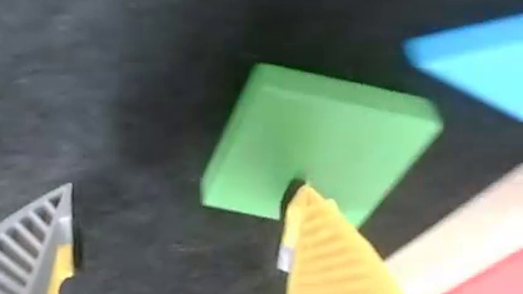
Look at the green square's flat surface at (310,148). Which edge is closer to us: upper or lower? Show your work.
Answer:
Normal (right, down, forward): x=0.07, y=0.69, z=-0.72
Result: Upper
